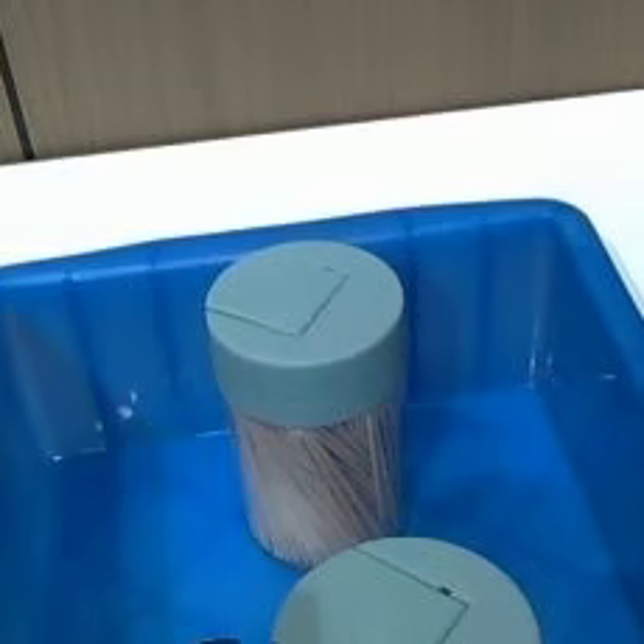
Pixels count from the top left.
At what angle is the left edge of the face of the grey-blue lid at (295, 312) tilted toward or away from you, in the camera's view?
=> Away from me by 5°
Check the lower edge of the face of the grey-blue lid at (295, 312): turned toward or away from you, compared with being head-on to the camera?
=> Toward me
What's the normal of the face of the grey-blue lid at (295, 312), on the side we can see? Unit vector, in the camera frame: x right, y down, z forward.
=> x=-0.04, y=-0.74, z=-0.67
